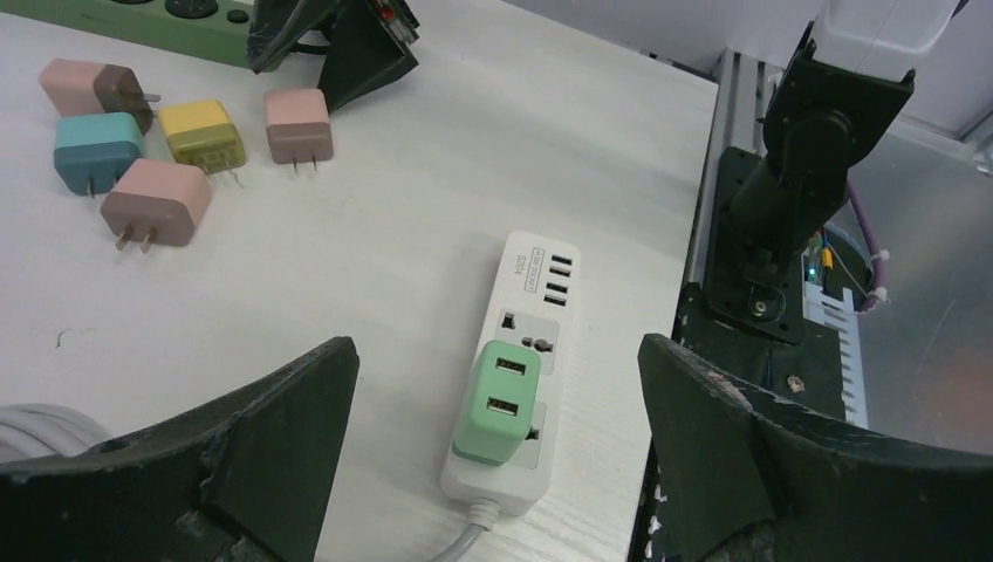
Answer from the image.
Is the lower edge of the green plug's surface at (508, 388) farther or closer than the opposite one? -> closer
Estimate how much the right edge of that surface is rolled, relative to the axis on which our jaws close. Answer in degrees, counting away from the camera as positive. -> 11
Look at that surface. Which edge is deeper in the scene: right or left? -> right
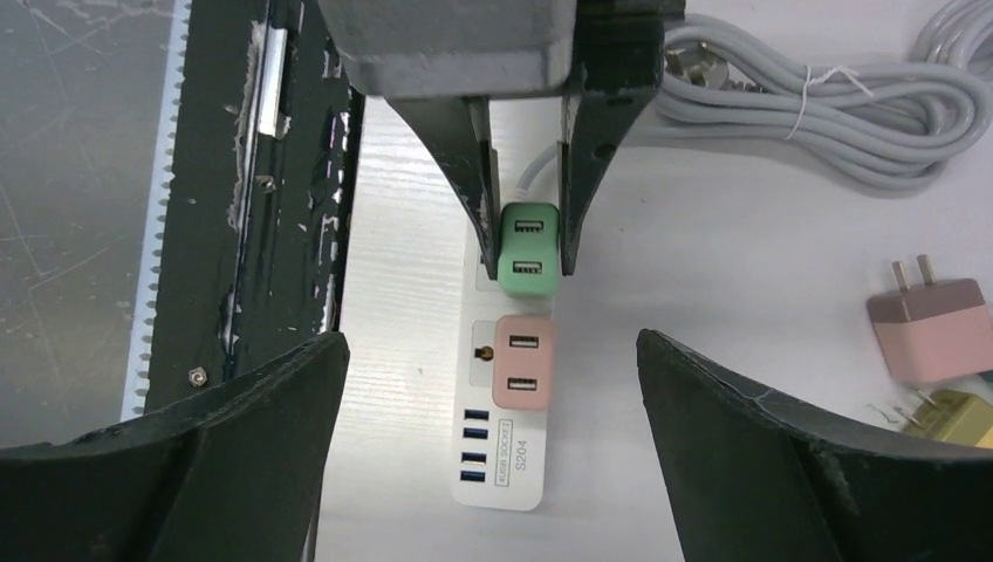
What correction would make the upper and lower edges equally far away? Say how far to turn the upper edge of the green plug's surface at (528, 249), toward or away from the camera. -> turn it 8° toward the camera
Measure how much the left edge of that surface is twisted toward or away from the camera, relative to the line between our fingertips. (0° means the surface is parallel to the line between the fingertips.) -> 7° away
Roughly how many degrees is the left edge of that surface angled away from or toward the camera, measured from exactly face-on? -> 4° away
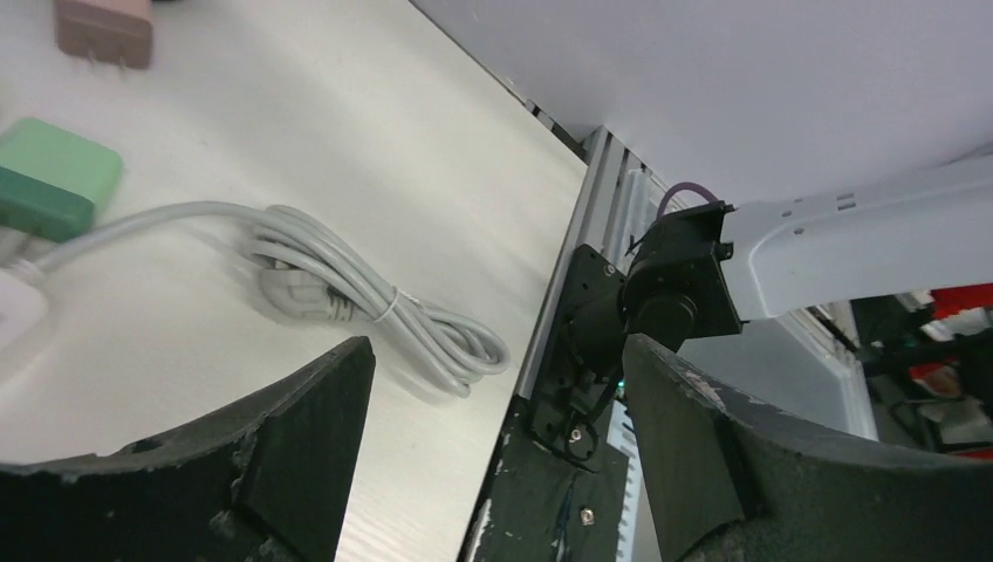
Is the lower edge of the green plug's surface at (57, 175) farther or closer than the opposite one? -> closer
